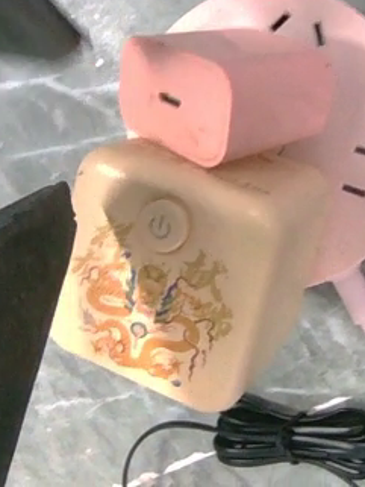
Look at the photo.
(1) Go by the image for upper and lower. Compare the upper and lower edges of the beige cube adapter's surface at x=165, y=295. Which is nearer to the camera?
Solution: the upper edge
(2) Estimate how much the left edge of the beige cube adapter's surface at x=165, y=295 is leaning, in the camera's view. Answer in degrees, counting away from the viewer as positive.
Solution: 26
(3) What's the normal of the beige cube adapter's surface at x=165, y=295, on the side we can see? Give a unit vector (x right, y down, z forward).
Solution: x=-0.40, y=0.23, z=-0.89
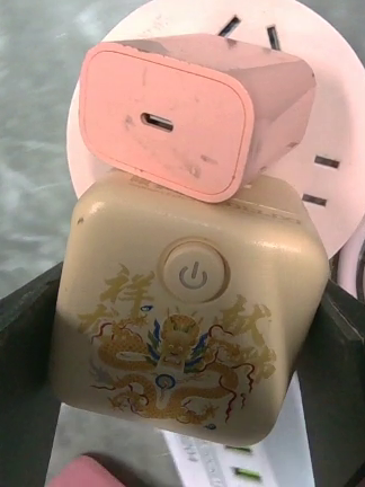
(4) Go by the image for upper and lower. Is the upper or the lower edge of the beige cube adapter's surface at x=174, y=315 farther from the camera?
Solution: the lower edge
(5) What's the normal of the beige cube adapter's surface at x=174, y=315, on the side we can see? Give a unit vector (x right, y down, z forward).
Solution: x=-0.13, y=0.29, z=-0.95
